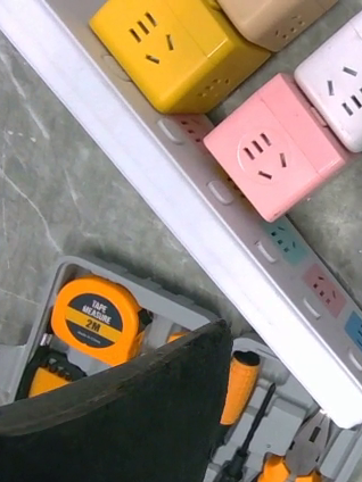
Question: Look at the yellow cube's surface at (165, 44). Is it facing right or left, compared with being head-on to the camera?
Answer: Left

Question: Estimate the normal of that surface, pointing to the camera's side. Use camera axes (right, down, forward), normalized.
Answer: (-0.46, 0.23, -0.86)

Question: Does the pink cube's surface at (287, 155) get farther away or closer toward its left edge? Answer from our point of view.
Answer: Farther away

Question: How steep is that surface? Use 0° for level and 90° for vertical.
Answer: 3 degrees

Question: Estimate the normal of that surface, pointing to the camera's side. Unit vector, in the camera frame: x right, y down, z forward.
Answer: (-0.46, 0.22, -0.86)

